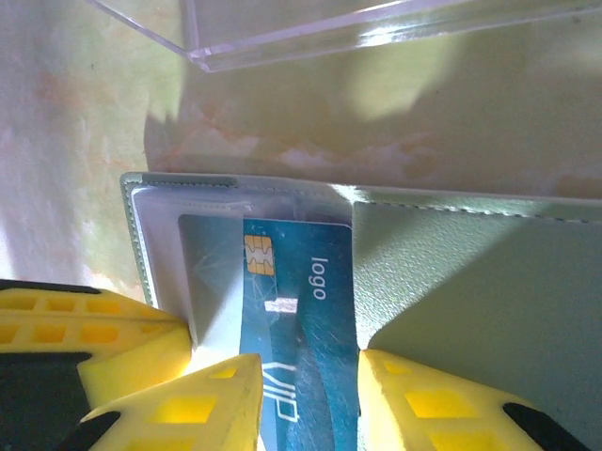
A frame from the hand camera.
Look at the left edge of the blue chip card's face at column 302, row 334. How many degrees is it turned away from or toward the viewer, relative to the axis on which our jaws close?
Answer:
Away by 28°.
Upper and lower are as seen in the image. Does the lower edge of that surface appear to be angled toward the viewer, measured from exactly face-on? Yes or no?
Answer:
No.
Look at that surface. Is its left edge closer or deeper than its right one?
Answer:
Deeper.
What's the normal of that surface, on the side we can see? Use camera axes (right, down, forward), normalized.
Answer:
(-0.48, 0.23, -0.85)
